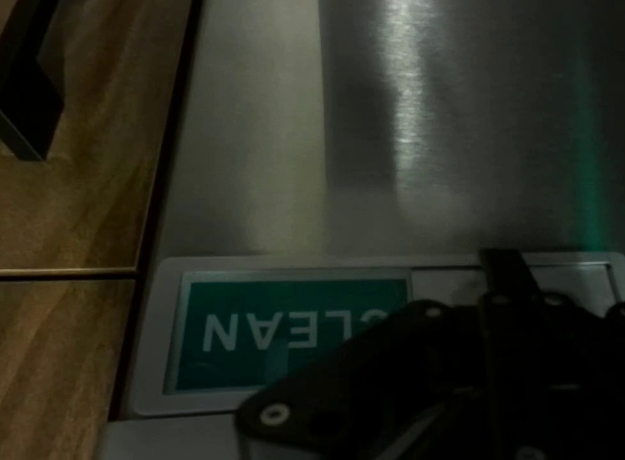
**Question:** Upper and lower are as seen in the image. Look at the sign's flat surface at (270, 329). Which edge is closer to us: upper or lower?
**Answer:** lower

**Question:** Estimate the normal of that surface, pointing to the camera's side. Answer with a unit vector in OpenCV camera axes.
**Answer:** [-0.02, -0.46, -0.89]

